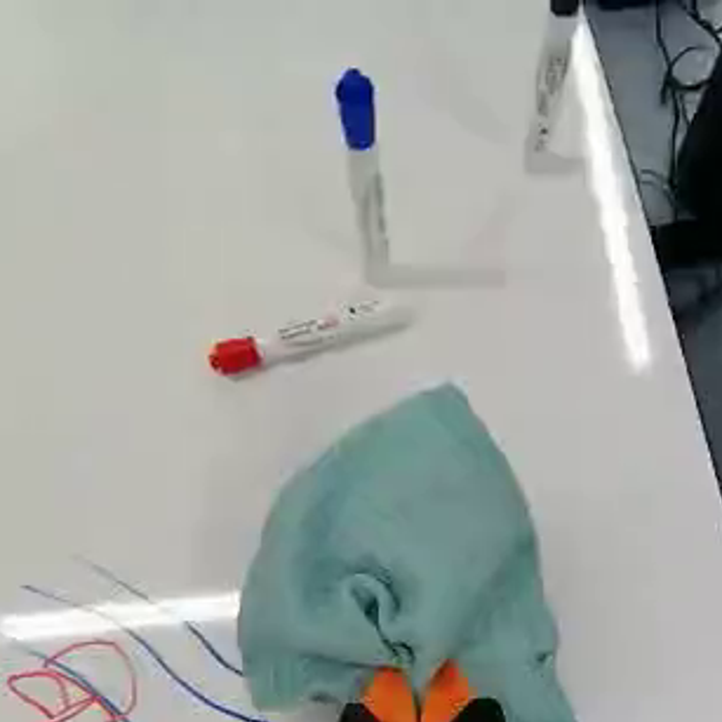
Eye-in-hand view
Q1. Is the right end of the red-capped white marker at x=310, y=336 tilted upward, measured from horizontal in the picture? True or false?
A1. true

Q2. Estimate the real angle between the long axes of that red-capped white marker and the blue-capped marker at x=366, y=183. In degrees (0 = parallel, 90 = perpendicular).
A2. 90°

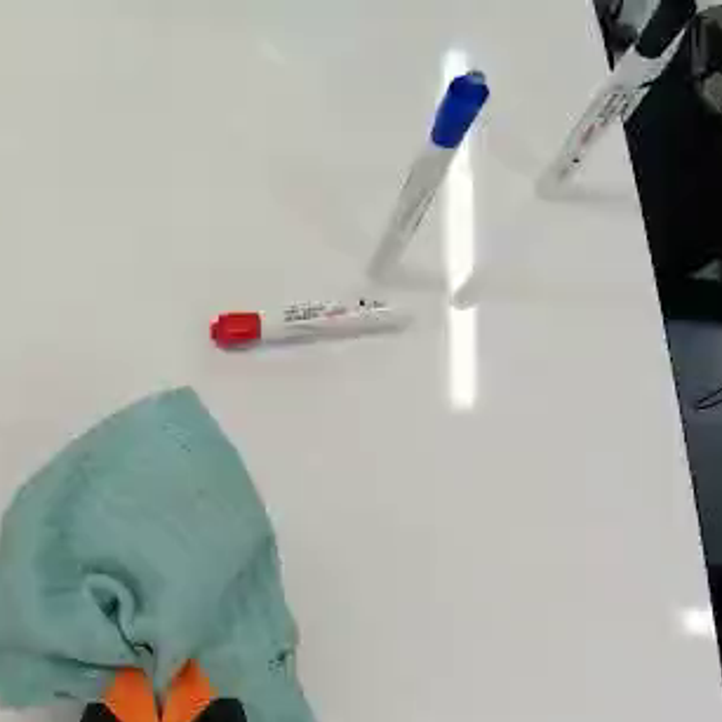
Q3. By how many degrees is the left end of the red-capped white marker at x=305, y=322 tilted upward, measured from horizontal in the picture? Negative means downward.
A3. -7

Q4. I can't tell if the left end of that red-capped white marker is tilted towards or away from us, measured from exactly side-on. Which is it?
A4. towards

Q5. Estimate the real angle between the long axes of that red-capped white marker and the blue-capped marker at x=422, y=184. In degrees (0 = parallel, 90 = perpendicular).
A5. 89°

